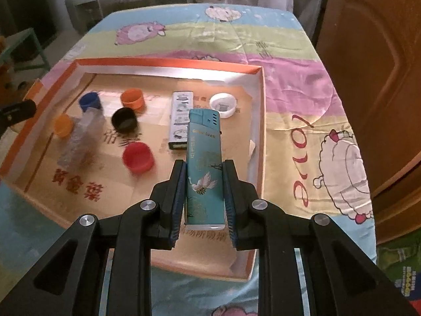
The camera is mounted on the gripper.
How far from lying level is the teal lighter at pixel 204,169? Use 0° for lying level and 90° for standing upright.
6°

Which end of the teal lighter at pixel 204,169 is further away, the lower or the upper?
the upper end

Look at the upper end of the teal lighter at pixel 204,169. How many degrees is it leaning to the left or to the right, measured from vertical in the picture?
to the left by 1°

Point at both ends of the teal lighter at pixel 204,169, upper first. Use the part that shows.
203,108 and 205,230

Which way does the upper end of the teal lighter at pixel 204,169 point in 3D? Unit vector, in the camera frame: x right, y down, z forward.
[-0.03, -0.92, 0.39]

